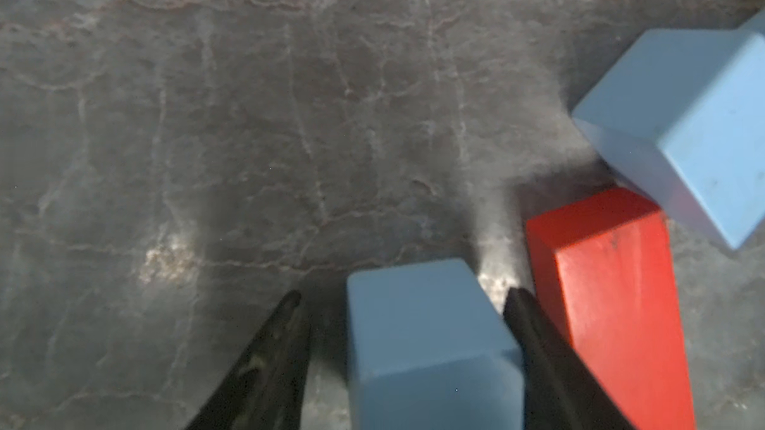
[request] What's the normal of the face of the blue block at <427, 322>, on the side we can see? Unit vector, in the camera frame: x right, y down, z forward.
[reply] x=-0.04, y=-0.89, z=-0.46
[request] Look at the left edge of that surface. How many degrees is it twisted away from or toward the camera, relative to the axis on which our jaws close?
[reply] Away from the camera by 1 degree
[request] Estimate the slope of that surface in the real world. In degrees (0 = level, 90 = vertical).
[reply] 88 degrees
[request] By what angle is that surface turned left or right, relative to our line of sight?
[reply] 0 degrees
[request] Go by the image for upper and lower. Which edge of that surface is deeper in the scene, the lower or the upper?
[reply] The upper edge
